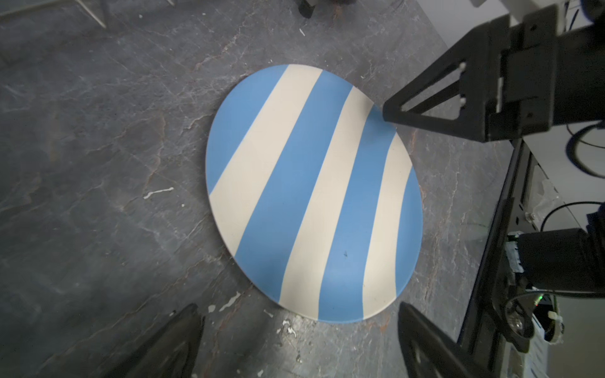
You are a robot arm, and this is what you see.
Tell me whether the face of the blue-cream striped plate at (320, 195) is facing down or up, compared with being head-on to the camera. Up.
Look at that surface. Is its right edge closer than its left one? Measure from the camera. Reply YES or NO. NO
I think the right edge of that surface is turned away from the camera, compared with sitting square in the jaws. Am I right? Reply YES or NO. YES
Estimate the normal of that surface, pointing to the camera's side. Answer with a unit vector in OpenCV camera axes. (0.43, -0.32, -0.84)
